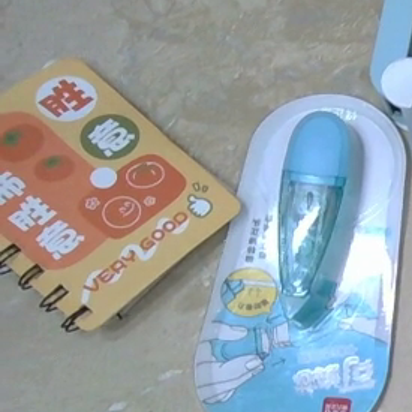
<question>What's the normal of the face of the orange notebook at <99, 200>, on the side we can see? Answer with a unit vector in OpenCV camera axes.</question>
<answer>(-0.34, -0.35, -0.87)</answer>
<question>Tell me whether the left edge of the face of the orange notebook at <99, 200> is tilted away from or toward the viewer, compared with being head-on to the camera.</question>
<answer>away from the viewer</answer>
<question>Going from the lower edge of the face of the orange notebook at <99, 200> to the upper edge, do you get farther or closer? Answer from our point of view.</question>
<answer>farther</answer>
